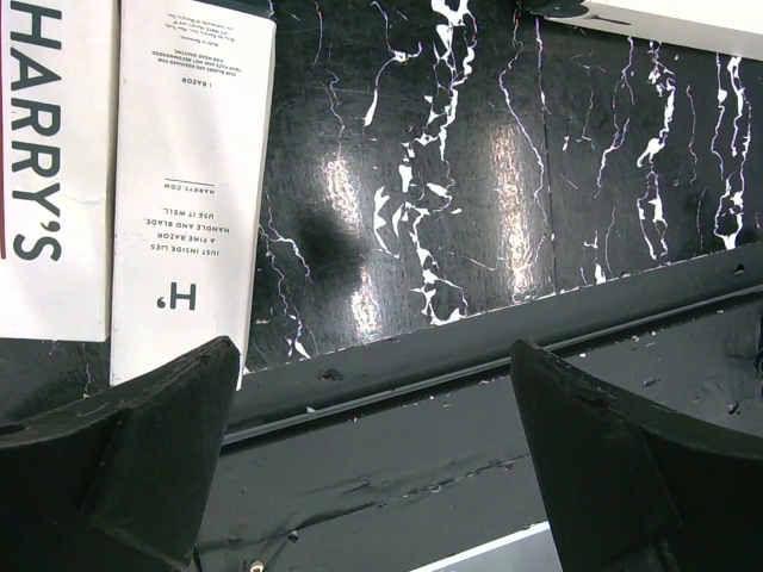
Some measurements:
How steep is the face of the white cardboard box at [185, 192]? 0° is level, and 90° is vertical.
2 degrees
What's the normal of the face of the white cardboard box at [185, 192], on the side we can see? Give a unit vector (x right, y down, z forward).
[0.25, 0.22, -0.94]
